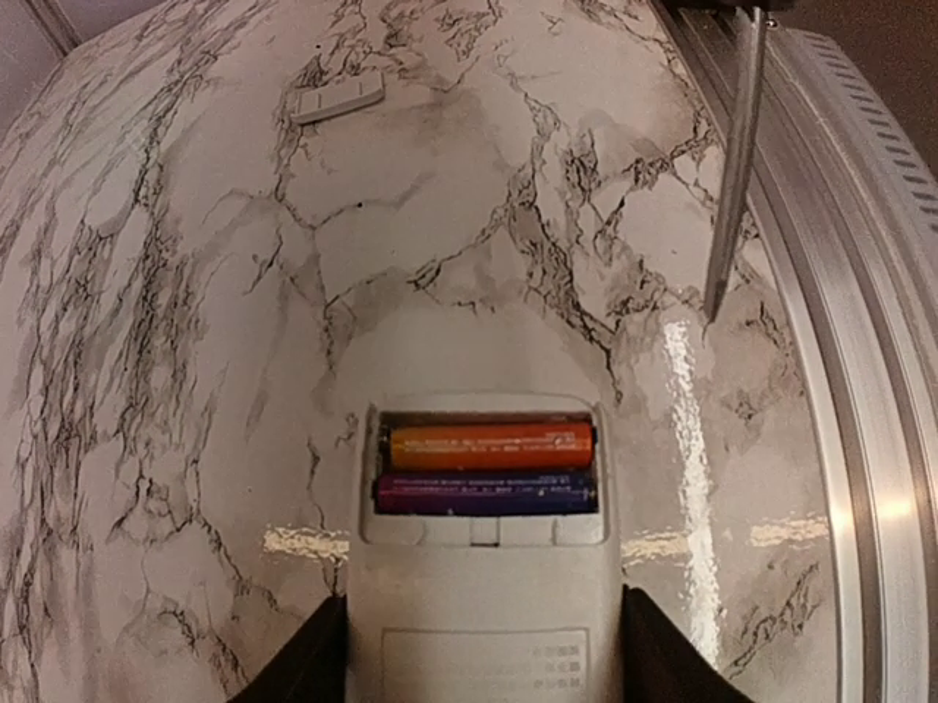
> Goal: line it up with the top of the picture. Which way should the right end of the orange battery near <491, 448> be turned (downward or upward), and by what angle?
turn it down by 1 degree
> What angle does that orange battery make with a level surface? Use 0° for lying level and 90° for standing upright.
5 degrees
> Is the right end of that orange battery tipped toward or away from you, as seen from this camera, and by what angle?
0 degrees
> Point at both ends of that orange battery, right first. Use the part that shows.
<593, 445> and <390, 448>
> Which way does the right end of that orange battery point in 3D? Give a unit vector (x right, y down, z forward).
[1.00, -0.02, -0.05]
